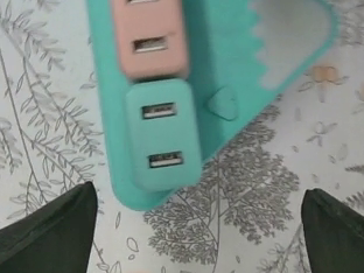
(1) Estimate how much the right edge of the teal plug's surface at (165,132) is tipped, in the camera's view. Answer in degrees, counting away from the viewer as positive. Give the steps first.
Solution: Normal (right, down, forward): [0.00, 0.09, -1.00]
Result: -2
